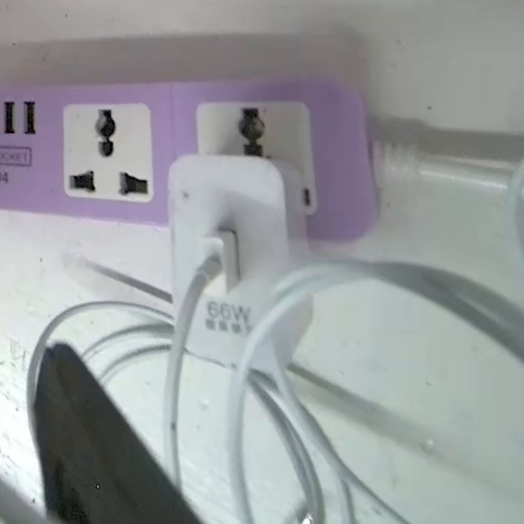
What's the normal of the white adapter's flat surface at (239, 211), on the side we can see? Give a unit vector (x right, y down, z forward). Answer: [-0.18, 0.11, -0.98]
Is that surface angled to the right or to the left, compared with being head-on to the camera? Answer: left
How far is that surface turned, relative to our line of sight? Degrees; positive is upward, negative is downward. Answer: -3
